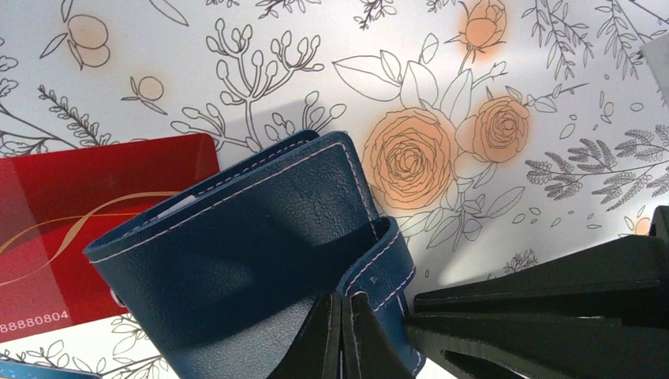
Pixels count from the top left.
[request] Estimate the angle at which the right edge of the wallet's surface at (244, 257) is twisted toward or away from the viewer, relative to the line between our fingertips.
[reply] 25 degrees away from the viewer.
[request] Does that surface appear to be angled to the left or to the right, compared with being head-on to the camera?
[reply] To the right.
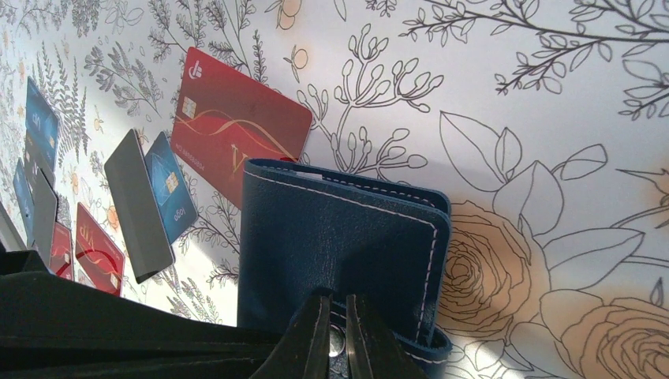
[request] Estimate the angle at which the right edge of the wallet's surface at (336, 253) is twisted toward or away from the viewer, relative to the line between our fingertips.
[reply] 33 degrees toward the viewer.
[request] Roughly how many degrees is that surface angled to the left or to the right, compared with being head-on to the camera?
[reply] 37 degrees to the left.
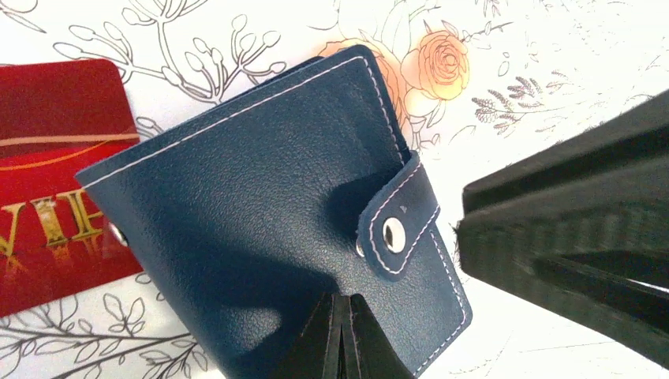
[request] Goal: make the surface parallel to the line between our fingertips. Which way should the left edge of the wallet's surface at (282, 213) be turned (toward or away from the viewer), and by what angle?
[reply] Turn it 27 degrees away from the viewer.
